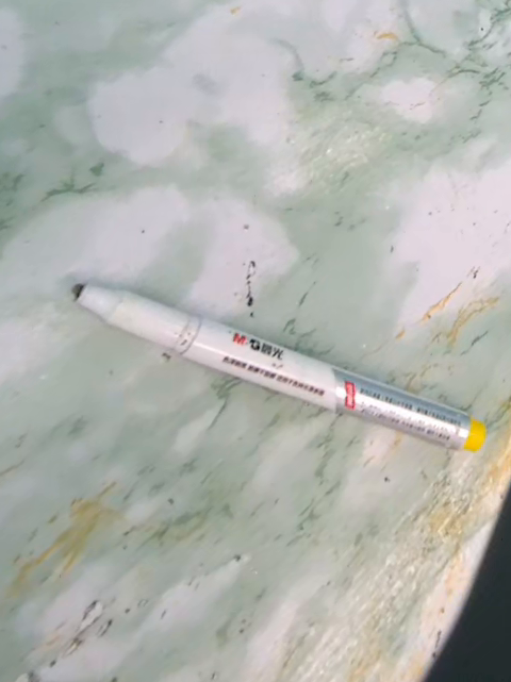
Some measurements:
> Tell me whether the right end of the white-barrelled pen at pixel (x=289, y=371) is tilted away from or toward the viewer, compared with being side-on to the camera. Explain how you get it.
Ends: right (x=483, y=440); left (x=69, y=294)
Axis, left to right (right, down, forward): (0.88, 0.38, 0.28)
Result: away
